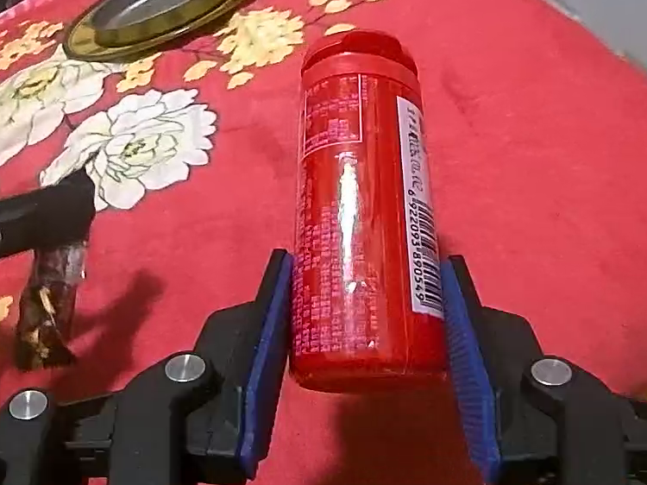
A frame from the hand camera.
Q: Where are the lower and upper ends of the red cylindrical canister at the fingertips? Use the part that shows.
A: [366, 390] and [360, 29]
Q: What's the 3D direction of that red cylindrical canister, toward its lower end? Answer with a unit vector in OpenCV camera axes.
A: x=-0.02, y=0.91, z=-0.42
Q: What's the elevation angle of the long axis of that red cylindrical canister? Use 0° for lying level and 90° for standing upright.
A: 14 deg
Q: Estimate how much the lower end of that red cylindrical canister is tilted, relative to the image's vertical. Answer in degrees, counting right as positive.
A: 1
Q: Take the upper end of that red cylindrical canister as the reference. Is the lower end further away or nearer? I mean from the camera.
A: nearer
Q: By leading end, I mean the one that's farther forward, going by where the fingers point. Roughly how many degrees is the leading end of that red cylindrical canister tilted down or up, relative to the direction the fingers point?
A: up by 39 deg
